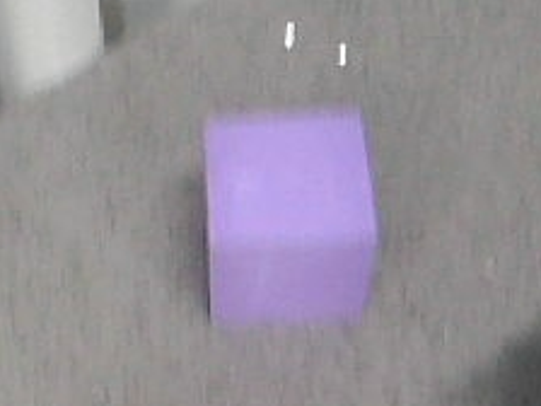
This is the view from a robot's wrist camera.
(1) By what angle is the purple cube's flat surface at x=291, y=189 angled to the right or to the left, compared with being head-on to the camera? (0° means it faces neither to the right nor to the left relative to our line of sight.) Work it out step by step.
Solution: Normal (right, down, forward): [0.05, -0.59, -0.80]
Result: 4° right
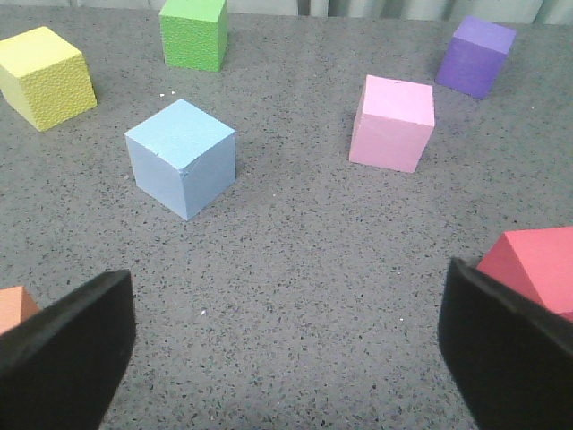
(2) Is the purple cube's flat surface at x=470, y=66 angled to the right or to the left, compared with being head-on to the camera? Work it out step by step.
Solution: Normal (right, down, forward): [-0.50, 0.66, -0.56]
Result: left
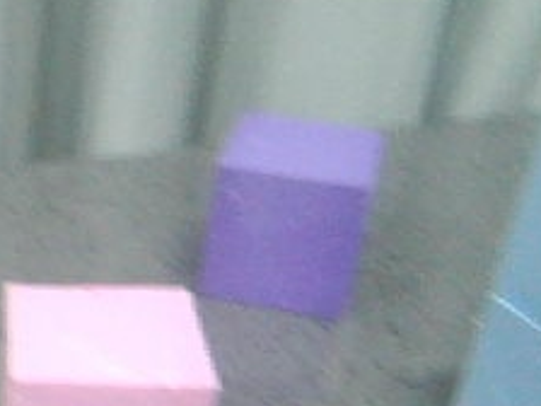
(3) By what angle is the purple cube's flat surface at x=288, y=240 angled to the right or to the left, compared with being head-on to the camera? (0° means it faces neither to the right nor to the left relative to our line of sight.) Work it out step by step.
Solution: Normal (right, down, forward): [-0.14, 0.40, -0.91]
Result: 8° left
